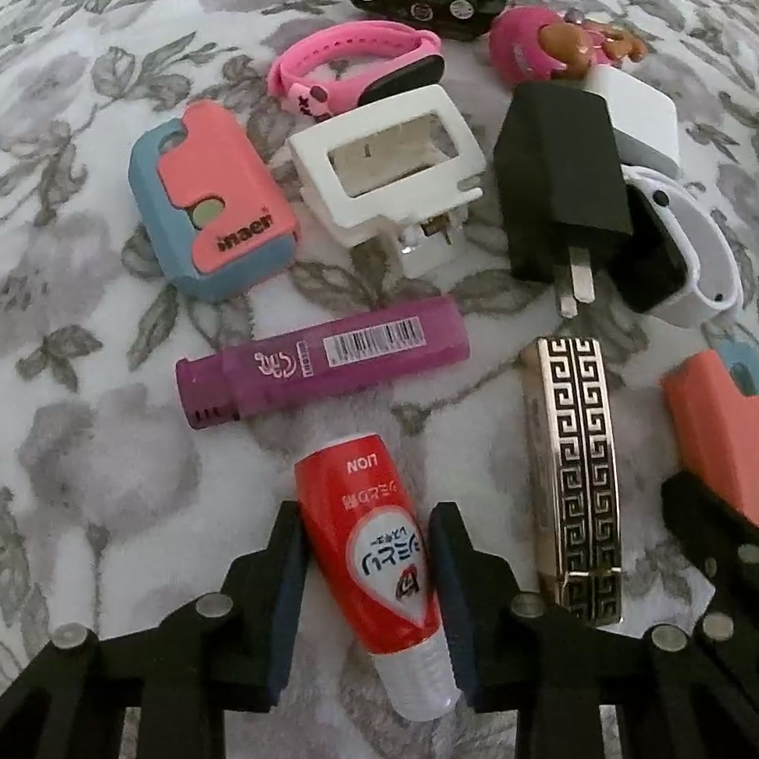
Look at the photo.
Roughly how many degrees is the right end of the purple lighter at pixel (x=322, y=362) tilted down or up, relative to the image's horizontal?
up by 16°
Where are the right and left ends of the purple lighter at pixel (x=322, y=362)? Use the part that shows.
(x=464, y=324) and (x=181, y=403)
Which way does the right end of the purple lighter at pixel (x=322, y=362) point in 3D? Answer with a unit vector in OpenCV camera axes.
(0.96, -0.27, 0.10)
